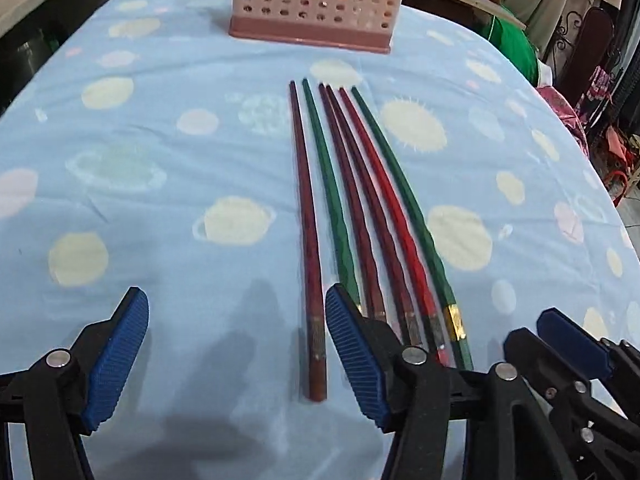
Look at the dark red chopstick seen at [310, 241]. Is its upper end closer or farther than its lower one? farther
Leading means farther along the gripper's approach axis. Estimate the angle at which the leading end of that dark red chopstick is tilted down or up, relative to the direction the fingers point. up by 37 deg
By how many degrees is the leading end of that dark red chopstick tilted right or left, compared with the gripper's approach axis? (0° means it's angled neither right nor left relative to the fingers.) right by 4 deg
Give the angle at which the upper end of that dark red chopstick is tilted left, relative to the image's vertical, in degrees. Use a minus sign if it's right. 5
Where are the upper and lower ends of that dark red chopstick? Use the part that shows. [291, 81] and [317, 402]
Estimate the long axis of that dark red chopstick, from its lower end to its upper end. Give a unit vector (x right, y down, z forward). x=-0.09, y=-0.85, z=0.51
